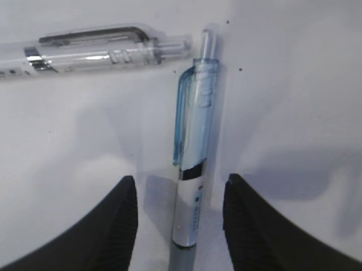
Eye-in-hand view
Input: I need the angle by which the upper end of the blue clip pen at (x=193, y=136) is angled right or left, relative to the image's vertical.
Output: 6 degrees right
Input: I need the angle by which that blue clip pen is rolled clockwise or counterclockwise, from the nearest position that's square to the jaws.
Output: 6 degrees clockwise
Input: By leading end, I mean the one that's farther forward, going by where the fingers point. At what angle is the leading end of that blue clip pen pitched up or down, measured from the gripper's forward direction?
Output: 75 degrees up
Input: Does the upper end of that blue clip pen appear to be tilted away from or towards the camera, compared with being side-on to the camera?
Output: towards the camera
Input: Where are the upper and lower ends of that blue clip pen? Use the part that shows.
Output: (x=205, y=29) and (x=181, y=246)
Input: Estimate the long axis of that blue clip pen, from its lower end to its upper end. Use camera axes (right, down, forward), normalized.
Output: x=0.10, y=-0.97, z=-0.21
